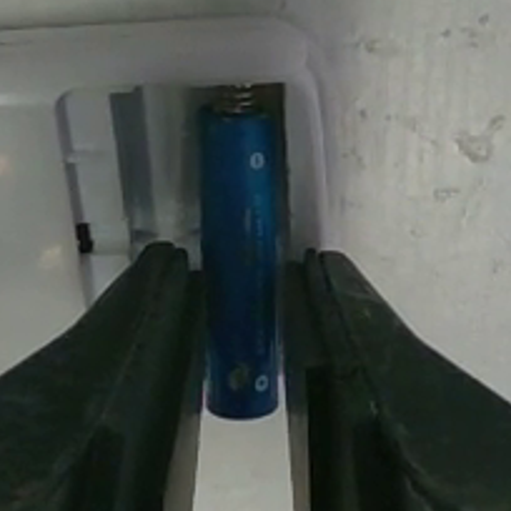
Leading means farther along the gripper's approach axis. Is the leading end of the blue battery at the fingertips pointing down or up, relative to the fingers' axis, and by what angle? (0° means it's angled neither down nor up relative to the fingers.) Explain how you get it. Ends: upper (238, 88); lower (244, 419)
Axis, lower to upper (right, down, forward): x=-0.01, y=-0.92, z=-0.38
Fingers: x=0.00, y=-0.83, z=0.56
Result: 56 degrees up
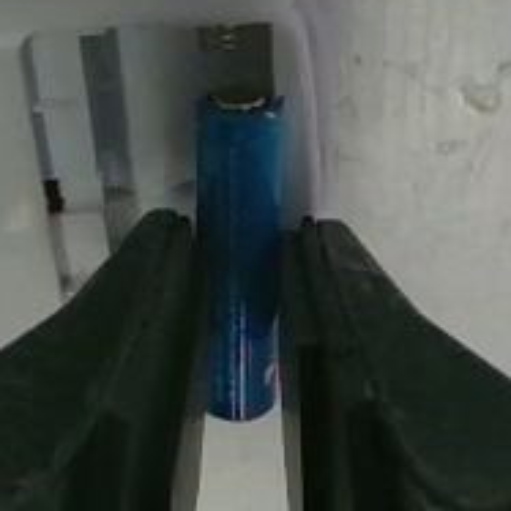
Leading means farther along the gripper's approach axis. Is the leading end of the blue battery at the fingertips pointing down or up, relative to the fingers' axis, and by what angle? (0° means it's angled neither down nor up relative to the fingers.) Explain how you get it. Ends: upper (234, 88); lower (247, 419)
Axis, lower to upper (right, down, forward): x=-0.03, y=-0.86, z=-0.51
Fingers: x=0.00, y=-0.85, z=0.53
Result: 63 degrees up
